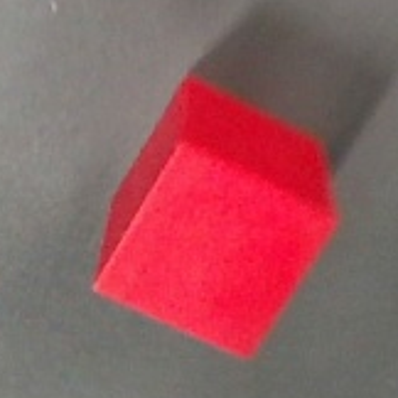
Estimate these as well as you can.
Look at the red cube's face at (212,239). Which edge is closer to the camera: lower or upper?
upper

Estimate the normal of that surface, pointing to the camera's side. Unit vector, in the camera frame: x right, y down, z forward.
x=-0.03, y=0.45, z=-0.89

